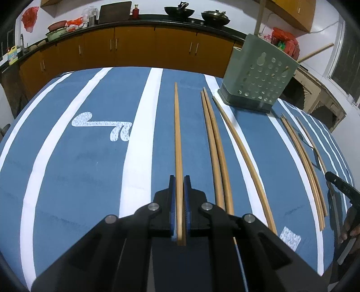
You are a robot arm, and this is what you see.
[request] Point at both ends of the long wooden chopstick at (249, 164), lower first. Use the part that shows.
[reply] (274, 236) and (212, 96)
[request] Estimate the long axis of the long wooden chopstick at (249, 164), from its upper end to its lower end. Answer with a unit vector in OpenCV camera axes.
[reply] x=0.17, y=0.78, z=-0.60
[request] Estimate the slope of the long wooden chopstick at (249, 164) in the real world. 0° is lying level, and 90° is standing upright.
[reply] 0 degrees
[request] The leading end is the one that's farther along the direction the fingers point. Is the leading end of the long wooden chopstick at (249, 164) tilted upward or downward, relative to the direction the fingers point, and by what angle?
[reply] 37 degrees up
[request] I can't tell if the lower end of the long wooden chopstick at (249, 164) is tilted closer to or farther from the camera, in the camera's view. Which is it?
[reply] Closer
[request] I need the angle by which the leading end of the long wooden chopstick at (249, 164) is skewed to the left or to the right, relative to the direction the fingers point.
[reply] 12 degrees left
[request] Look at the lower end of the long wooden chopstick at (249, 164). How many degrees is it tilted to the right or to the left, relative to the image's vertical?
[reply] 24 degrees right
